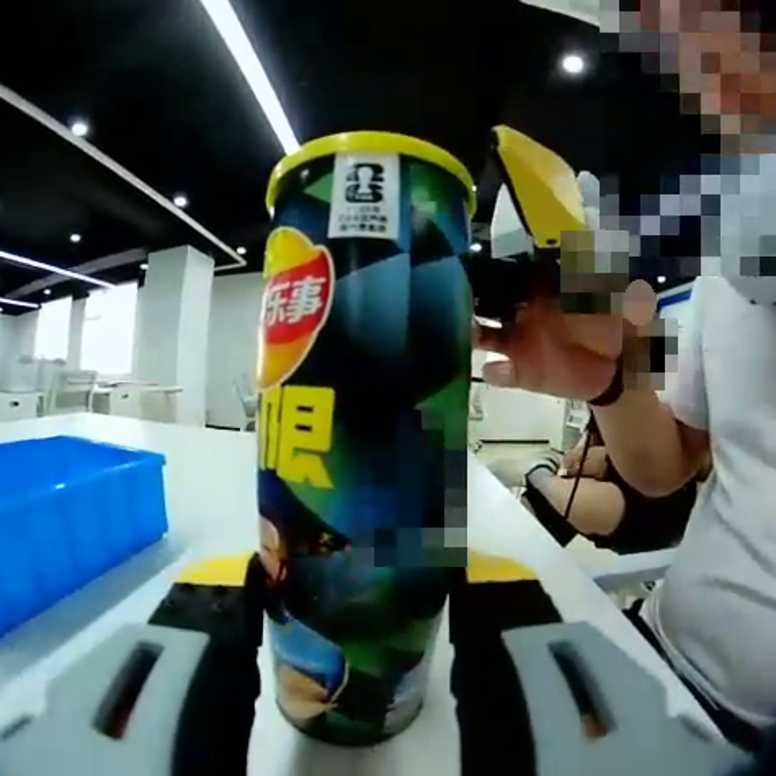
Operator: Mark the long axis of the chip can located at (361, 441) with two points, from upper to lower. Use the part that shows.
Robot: (376, 131) and (342, 745)
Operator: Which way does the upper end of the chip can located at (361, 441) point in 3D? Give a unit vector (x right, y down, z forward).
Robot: x=0.05, y=-1.00, z=-0.01
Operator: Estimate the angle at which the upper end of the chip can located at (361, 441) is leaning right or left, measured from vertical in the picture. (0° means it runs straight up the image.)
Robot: 3° right
